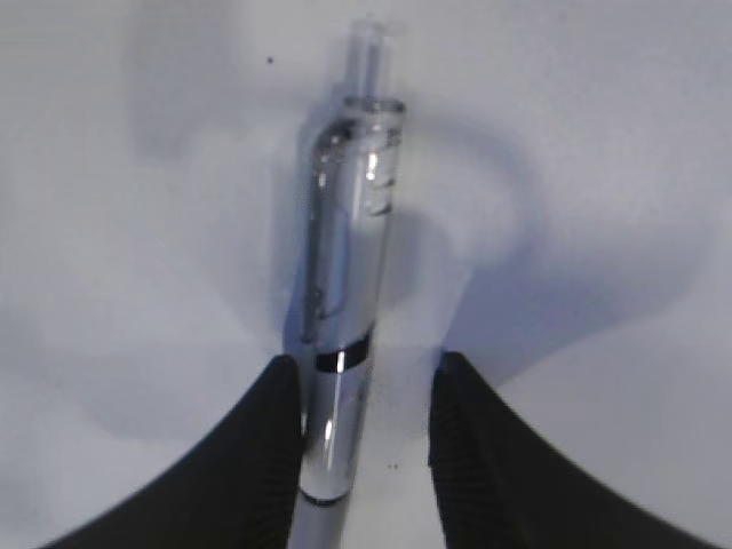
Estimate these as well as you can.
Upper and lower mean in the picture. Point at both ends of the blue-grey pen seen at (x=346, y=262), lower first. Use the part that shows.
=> (x=321, y=504) and (x=371, y=24)
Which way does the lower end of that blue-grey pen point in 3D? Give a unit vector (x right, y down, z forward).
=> [-0.11, 0.94, 0.33]
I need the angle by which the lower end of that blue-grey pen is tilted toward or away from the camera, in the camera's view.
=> 22 degrees away
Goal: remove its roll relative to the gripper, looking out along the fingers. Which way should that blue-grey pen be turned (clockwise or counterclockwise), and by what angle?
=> turn it 6 degrees counterclockwise
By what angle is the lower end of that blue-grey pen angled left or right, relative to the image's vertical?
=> 6 degrees left
